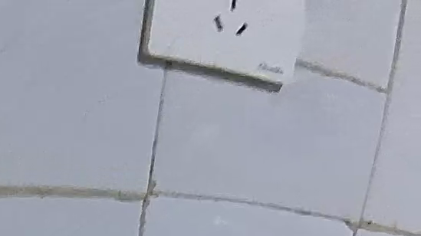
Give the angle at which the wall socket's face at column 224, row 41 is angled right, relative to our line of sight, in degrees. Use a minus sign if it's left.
26
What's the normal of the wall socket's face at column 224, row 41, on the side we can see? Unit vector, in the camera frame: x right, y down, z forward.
[0.41, 0.12, -0.90]
